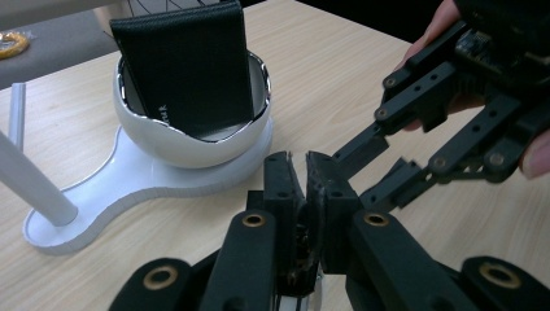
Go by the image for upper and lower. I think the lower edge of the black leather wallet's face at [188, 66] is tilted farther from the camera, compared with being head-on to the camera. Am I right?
yep

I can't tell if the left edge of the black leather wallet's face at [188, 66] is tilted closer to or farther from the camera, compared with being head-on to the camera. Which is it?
closer to the camera

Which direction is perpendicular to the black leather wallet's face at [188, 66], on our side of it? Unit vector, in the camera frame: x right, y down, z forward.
x=0.44, y=0.57, z=-0.69

